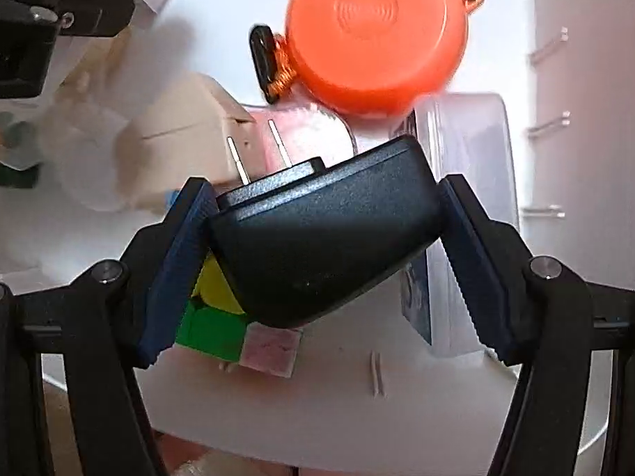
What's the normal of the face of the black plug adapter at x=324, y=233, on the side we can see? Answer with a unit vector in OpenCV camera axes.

x=0.08, y=0.07, z=-0.99

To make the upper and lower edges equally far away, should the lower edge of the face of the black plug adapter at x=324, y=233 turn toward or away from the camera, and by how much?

Turn it 3 deg toward the camera

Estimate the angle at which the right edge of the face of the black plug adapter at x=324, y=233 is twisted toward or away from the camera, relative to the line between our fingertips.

6 deg away

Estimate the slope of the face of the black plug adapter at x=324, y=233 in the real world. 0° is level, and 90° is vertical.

8 deg

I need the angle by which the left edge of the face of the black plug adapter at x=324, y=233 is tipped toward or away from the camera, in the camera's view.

6 deg toward

